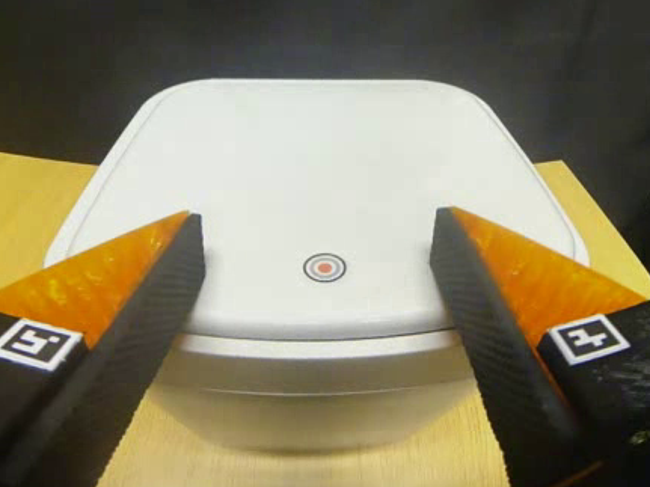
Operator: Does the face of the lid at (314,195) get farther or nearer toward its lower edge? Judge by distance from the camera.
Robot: Nearer.
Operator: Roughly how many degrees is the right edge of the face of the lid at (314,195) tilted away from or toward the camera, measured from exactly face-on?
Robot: 0°.
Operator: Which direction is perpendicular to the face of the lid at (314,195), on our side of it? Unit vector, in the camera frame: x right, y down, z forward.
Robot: [0.02, -0.65, -0.76]
